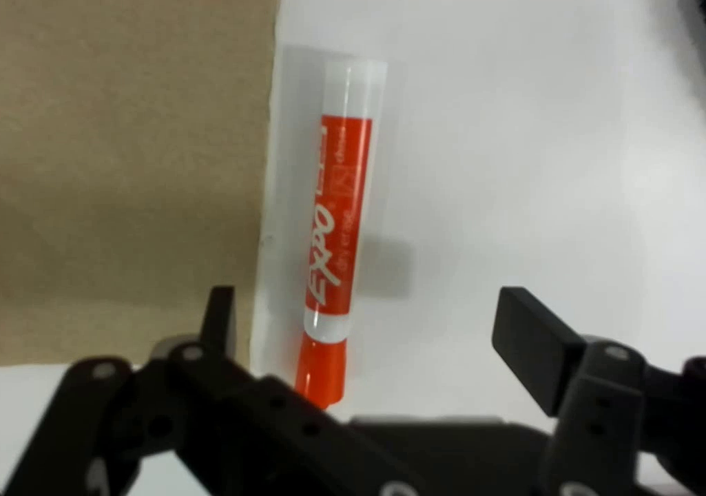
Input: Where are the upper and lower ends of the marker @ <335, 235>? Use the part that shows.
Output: <352, 58> and <318, 407>
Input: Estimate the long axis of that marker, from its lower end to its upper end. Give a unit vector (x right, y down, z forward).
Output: (0.10, -0.95, -0.28)
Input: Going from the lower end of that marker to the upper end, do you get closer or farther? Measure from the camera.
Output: closer
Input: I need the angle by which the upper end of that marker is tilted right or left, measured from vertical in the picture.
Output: 6° right
